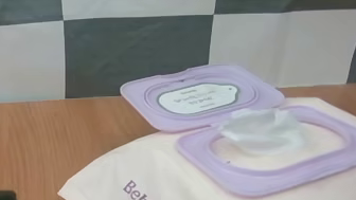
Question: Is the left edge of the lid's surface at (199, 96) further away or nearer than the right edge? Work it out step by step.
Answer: Normal (right, down, forward): x=0.12, y=-0.85, z=-0.51
Result: nearer

